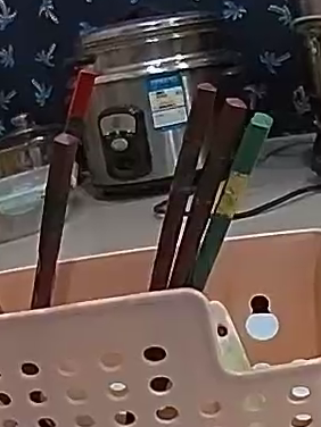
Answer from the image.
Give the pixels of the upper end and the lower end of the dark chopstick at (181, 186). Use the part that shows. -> (209, 83) and (156, 291)
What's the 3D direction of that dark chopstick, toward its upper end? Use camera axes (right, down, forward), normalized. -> (0.19, -0.88, -0.45)
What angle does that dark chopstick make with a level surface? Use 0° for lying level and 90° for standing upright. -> 65°.
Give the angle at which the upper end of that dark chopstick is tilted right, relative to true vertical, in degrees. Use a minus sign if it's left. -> 22
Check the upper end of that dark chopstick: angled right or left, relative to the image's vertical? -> Right.
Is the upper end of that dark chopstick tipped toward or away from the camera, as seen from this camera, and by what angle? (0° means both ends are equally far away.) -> 25° toward the camera.
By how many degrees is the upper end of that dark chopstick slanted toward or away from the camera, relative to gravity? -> 14° toward the camera.
